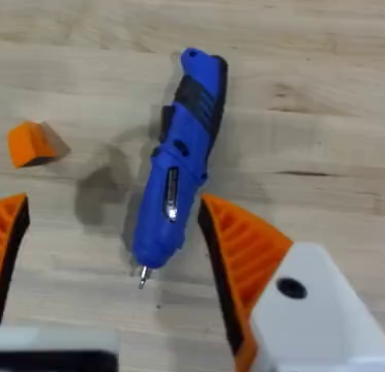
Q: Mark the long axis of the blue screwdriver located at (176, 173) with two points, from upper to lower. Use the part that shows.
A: (214, 52) and (140, 287)
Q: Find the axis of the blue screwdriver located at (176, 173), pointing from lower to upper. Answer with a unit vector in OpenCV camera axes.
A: [0.30, -0.95, 0.00]
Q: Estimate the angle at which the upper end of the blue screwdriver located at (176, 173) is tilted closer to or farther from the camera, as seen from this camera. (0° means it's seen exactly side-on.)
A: Farther by 2 degrees.
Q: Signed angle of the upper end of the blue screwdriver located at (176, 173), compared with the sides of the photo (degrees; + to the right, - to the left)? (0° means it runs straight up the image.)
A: 18
